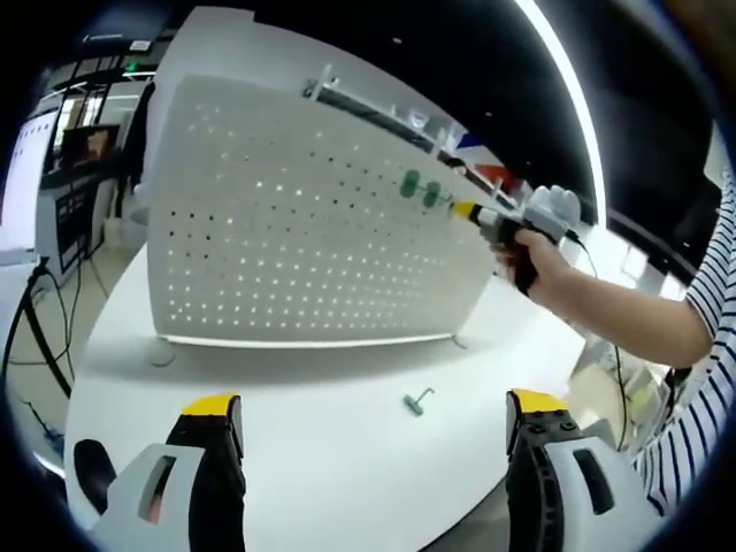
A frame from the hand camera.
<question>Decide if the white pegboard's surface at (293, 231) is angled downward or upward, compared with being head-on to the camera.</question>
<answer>Down</answer>
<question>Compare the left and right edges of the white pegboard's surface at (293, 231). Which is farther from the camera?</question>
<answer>Right</answer>
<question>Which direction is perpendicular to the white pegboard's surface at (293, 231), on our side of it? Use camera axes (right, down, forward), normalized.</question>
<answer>[0.44, 0.48, -0.75]</answer>
